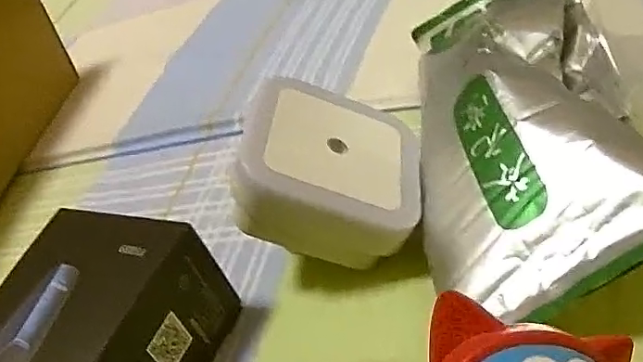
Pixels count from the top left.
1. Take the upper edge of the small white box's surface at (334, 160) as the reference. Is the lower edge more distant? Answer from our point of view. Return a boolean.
False
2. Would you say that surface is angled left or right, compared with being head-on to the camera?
Right.
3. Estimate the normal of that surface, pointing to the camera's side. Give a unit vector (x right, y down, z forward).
[0.36, -0.70, -0.62]
